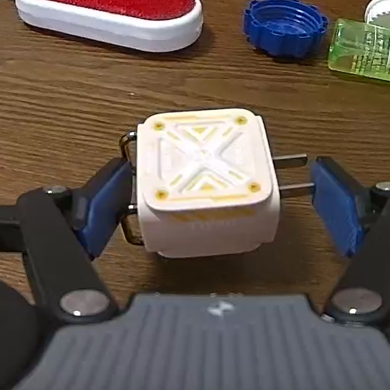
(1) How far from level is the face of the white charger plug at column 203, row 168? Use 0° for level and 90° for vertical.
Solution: 6°
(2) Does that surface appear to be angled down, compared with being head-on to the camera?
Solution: no
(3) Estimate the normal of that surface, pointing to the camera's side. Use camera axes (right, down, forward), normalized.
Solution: [-0.03, -0.57, -0.82]
